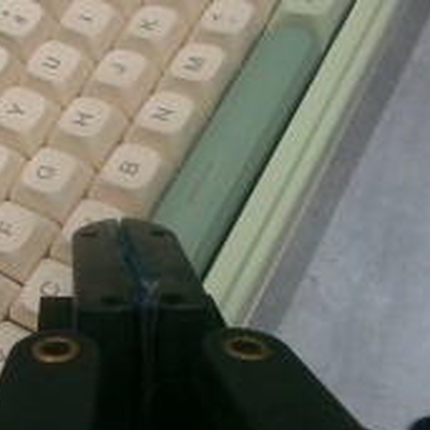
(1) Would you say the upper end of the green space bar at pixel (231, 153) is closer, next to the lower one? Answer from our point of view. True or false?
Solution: False.
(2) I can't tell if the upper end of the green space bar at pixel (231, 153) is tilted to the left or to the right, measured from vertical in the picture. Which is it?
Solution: Right.
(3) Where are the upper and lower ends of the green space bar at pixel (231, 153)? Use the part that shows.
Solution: (302, 30) and (171, 259)
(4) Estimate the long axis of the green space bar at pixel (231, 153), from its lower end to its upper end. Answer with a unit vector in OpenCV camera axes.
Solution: [0.41, -0.76, 0.51]
